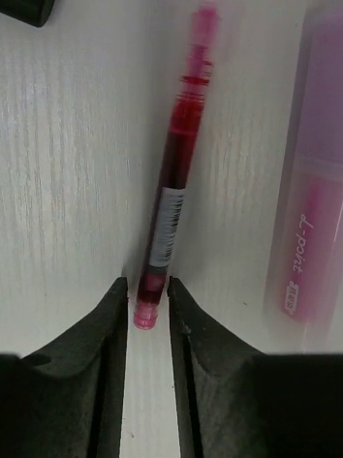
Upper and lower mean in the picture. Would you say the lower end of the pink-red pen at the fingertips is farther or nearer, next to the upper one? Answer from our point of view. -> farther
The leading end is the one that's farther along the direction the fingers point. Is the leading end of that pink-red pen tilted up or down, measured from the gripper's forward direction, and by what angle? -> 59 deg up
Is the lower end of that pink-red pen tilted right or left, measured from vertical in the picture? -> left
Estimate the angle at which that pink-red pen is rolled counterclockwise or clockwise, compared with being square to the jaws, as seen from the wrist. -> 13 deg clockwise
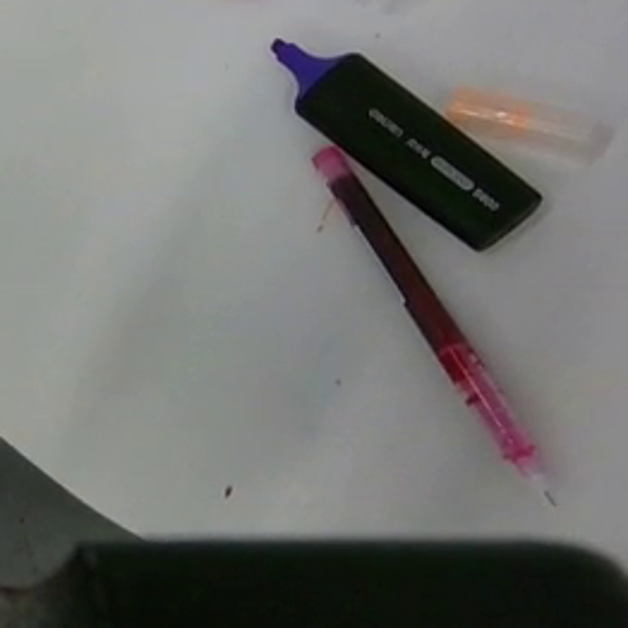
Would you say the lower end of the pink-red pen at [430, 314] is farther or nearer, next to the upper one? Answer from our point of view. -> nearer
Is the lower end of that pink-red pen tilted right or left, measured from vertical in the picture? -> right
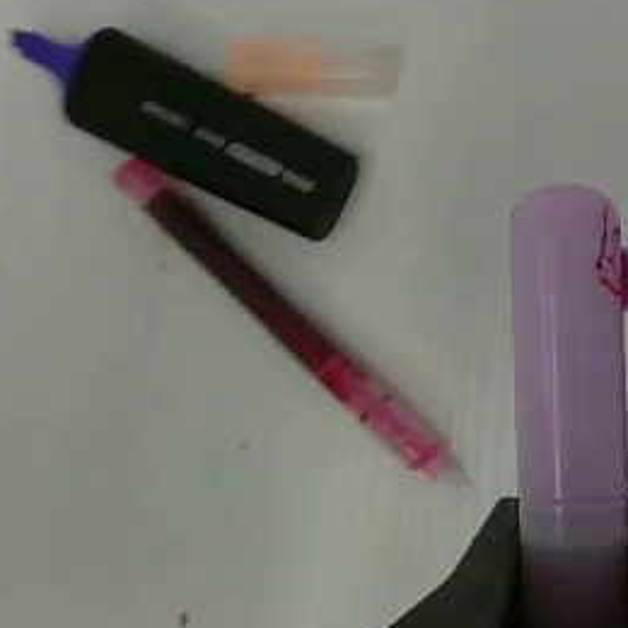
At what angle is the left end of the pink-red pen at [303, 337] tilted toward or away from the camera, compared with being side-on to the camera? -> 20 deg away from the camera
